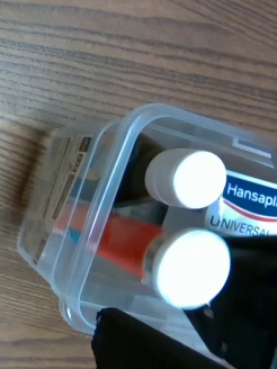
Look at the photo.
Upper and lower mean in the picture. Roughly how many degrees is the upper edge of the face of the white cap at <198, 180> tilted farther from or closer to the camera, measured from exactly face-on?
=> 6° closer to the camera
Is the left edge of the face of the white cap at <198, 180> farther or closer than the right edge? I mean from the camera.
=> closer
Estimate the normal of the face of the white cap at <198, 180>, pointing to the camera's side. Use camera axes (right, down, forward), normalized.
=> x=0.60, y=0.09, z=-0.80
